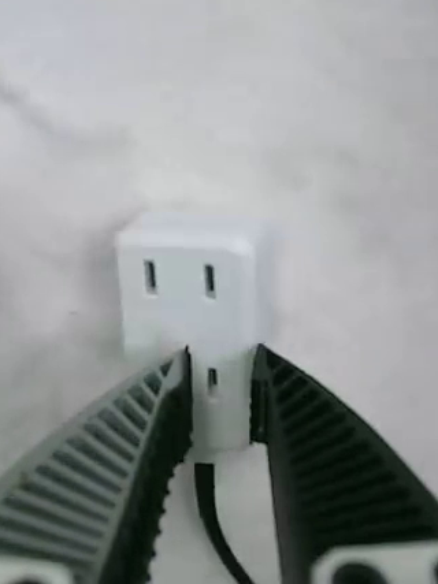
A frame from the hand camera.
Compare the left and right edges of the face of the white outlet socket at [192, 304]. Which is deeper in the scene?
Left
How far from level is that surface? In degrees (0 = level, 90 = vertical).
5°
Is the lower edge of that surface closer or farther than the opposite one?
Farther
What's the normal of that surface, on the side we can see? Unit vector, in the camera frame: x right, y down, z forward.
[-0.13, 0.40, -0.91]
